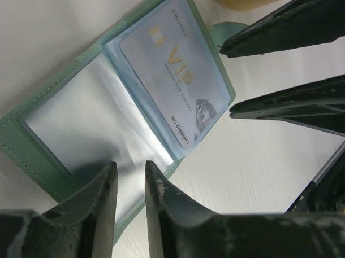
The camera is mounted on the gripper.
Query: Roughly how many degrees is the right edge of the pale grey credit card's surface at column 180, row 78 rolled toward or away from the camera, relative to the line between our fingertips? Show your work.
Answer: Normal (right, down, forward): (0.64, 0.09, -0.76)
Line between the fingertips: (0.99, 0.00, 0.16)
Result: 31° away from the camera
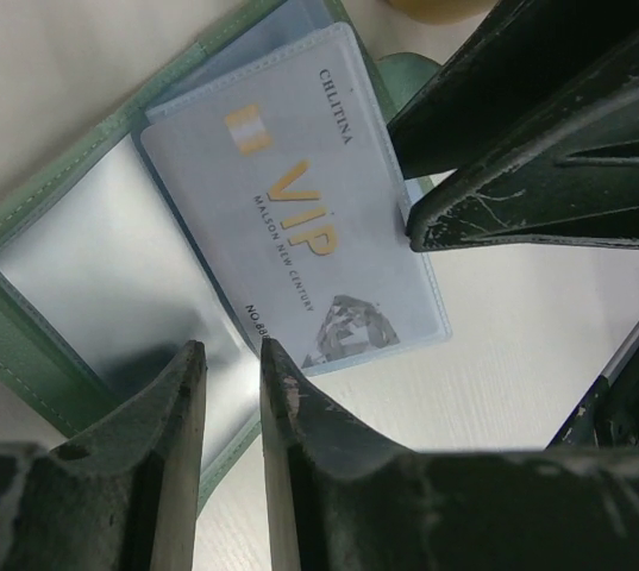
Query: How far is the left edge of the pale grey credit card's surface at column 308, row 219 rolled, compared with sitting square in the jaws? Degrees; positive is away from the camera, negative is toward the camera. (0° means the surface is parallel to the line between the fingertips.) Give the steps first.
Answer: Normal (right, down, forward): (0.01, 0.44, -0.90)
Line between the fingertips: (0.99, -0.01, 0.16)
Result: 8
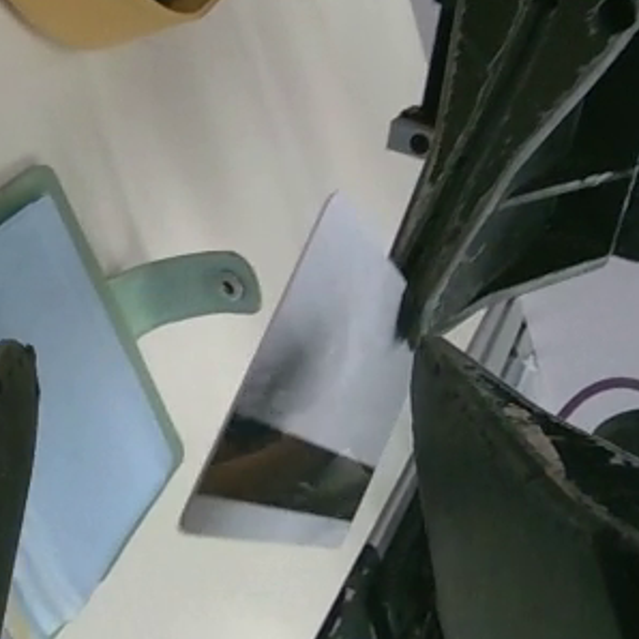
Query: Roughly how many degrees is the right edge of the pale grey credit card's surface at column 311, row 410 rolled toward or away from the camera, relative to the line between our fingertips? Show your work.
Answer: Normal (right, down, forward): (0.82, 0.29, -0.50)
Line between the fingertips: (1.00, -0.01, 0.09)
Result: 50° away from the camera
